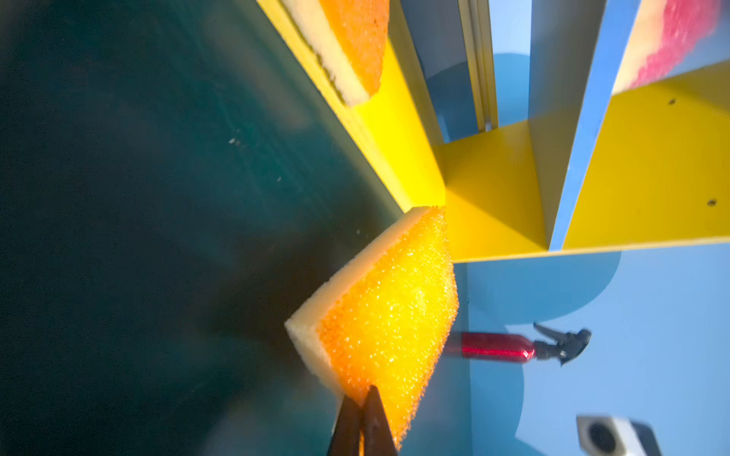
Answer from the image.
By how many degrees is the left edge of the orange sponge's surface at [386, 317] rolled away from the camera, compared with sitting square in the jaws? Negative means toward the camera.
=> -47
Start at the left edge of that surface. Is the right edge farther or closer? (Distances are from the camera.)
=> farther
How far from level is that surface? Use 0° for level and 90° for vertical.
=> 12 degrees
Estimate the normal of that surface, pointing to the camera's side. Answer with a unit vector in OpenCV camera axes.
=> (0.75, -0.19, -0.63)
